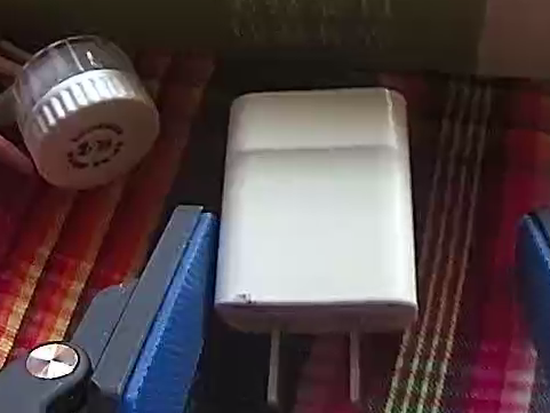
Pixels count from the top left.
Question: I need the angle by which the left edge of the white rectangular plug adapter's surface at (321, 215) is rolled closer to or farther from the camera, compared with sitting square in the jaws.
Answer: Farther from the camera by 2°.

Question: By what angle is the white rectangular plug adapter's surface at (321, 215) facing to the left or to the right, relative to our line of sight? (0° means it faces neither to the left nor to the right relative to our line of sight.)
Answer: To the left by 5°.

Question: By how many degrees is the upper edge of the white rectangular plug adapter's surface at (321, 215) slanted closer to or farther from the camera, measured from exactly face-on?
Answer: Farther from the camera by 24°.

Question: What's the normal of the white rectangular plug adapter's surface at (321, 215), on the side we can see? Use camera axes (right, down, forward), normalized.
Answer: (-0.14, -0.42, -0.90)

